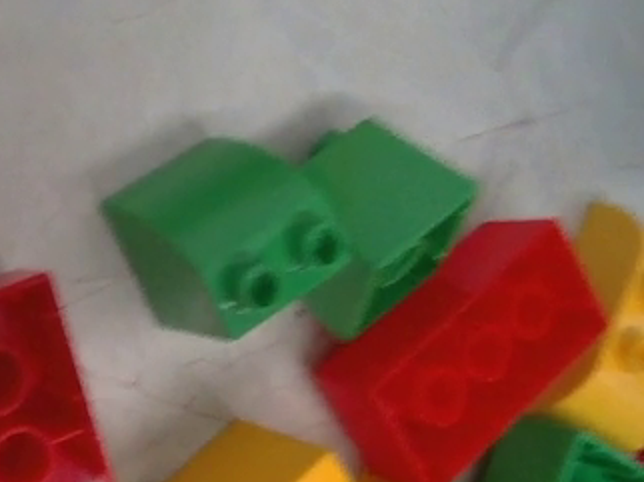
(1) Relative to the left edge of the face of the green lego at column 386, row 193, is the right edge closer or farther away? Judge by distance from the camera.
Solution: farther away
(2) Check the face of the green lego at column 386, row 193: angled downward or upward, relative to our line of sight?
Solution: up
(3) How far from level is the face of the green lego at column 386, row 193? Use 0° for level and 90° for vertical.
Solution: 46°
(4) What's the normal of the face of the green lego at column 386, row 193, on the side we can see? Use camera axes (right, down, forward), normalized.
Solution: (0.15, -0.61, -0.78)
